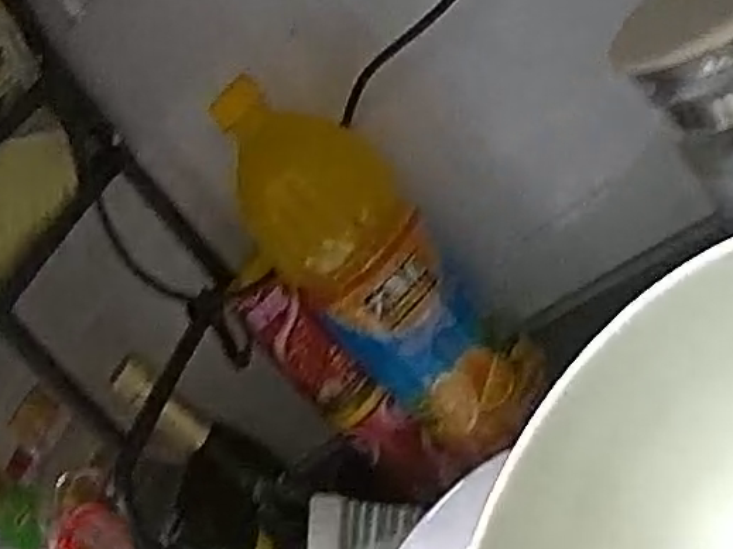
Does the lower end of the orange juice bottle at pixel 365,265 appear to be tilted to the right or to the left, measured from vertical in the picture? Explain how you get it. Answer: Ends: lower 509,443; upper 235,78
Result: Right
